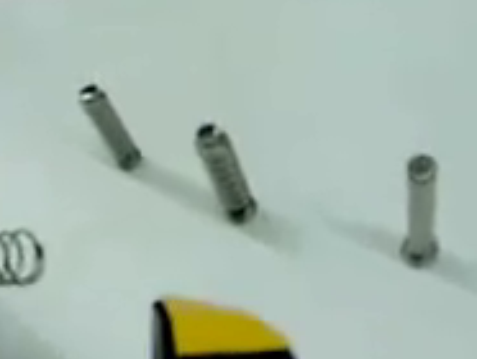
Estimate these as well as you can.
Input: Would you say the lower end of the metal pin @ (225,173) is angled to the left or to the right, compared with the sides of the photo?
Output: Right
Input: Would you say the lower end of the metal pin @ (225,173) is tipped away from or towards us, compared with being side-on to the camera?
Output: Away
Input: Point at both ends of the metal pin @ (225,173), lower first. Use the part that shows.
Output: (246,221) and (204,125)
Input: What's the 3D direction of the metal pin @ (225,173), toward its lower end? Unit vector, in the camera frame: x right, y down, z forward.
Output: (0.27, 0.62, 0.73)
